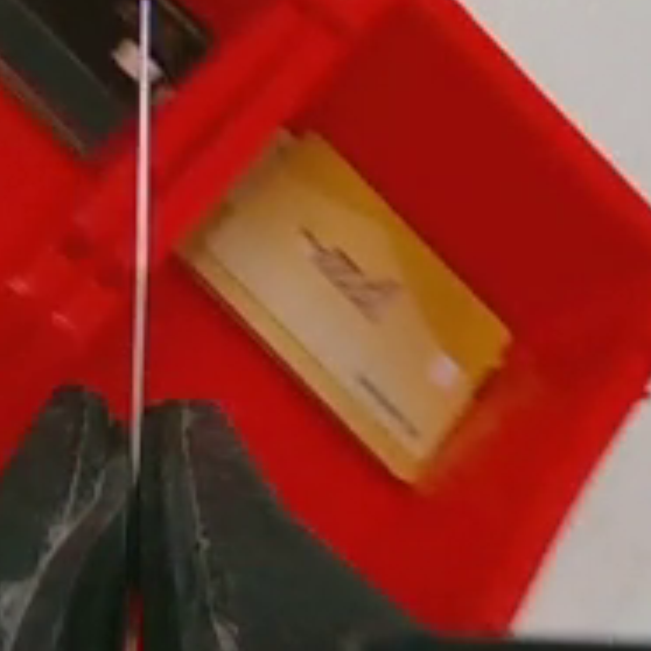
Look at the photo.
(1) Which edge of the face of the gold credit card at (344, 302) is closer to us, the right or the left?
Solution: Left.
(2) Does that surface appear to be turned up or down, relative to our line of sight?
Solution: Up.
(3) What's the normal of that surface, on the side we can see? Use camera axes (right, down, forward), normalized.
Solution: [0.47, -0.20, -0.86]
